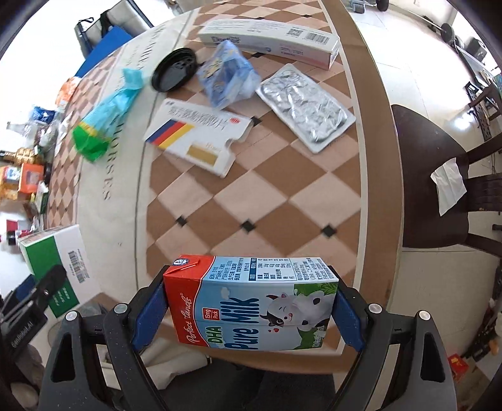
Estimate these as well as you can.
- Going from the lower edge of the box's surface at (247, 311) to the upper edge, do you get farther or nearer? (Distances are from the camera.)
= nearer
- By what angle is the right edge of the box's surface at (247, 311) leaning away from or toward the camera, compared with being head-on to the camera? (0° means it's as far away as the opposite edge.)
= 4° toward
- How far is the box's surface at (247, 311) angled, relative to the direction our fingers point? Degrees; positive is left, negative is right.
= 4
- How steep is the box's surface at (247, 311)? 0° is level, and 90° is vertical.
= 16°
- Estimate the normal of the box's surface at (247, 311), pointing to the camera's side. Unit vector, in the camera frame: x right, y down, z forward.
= [-0.04, 0.09, -0.99]
